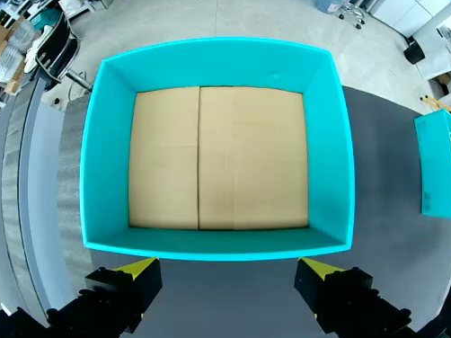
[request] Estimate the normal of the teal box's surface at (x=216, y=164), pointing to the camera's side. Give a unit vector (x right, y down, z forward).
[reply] x=0.00, y=-0.11, z=-0.99
